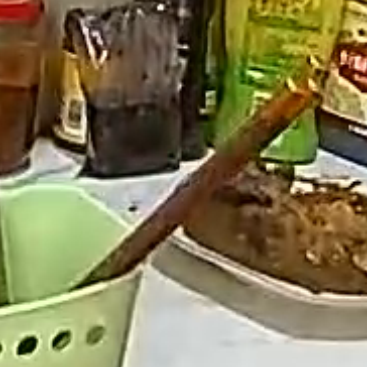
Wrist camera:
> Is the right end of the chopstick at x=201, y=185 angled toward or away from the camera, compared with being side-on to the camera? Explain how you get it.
Ends: right x=315, y=77; left x=85, y=291
Axis, left to right (right, down, forward): (0.66, -0.61, -0.44)
Result: Toward the camera.
